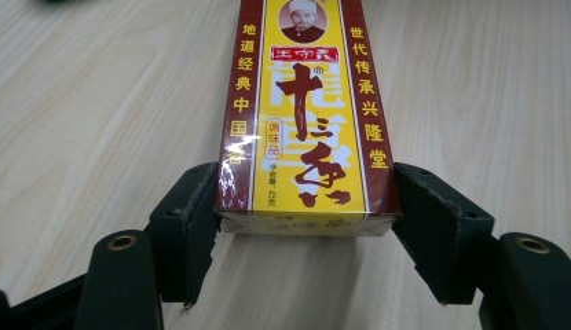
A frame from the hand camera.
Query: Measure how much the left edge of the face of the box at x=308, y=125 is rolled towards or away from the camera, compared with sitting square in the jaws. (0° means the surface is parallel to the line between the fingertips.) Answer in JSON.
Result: {"direction": "towards", "degrees": 1}
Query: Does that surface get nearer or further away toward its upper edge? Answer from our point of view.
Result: further away
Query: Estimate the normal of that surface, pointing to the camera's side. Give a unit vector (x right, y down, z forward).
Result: [0.03, -0.47, -0.88]
